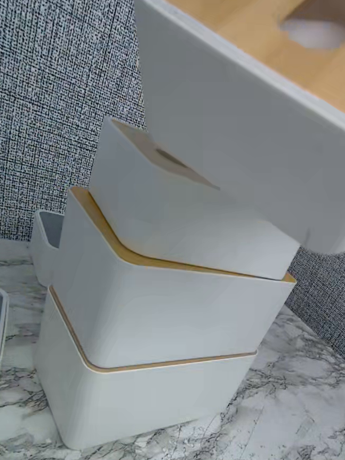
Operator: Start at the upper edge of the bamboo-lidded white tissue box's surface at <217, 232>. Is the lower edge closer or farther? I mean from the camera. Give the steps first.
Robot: Normal (right, down, forward): (0.39, 0.46, -0.80)
Result: farther
